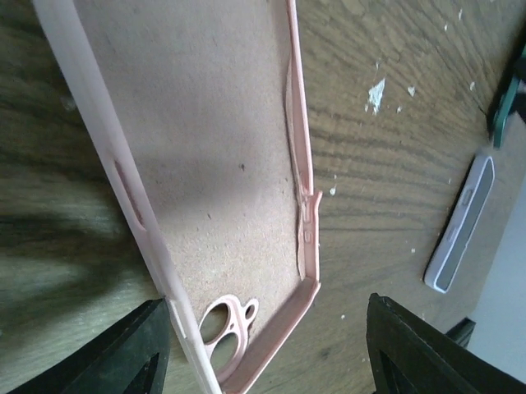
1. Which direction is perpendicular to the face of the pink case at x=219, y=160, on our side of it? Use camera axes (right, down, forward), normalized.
(0.68, 0.25, -0.69)
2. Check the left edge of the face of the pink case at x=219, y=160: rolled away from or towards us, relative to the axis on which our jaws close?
Towards us.
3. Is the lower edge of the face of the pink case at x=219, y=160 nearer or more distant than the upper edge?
More distant.
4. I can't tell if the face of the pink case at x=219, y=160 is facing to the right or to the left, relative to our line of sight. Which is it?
To the right.
